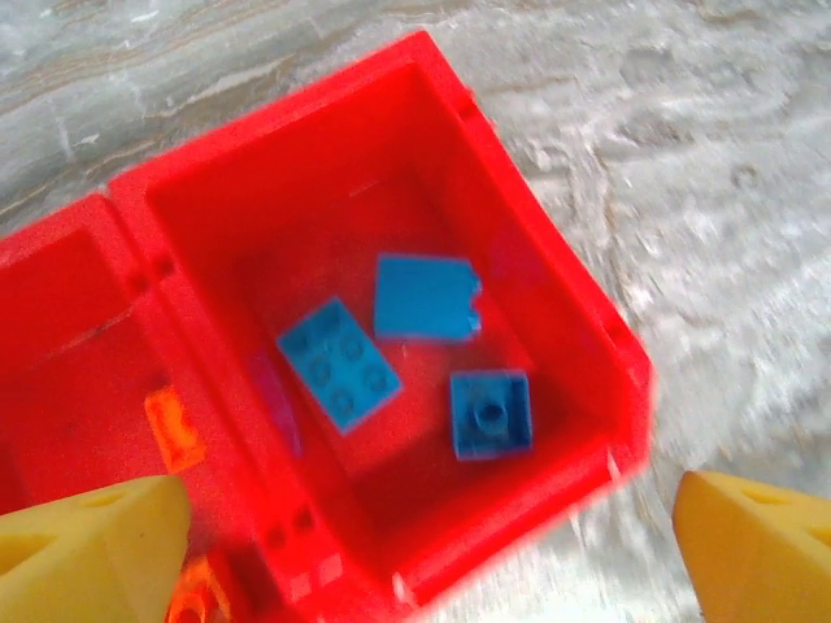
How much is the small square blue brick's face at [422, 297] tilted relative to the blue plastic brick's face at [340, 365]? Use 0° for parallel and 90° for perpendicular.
1°
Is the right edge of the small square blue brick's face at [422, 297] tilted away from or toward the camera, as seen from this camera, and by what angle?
Away by 2°
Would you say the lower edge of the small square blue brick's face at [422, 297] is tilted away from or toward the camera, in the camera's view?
Toward
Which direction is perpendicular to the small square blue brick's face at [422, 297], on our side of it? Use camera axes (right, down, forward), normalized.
[0.02, -0.16, -0.99]
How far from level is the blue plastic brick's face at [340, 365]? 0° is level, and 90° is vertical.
2°
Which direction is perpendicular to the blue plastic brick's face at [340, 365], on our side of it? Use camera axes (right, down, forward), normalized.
[0.02, -0.15, -0.99]
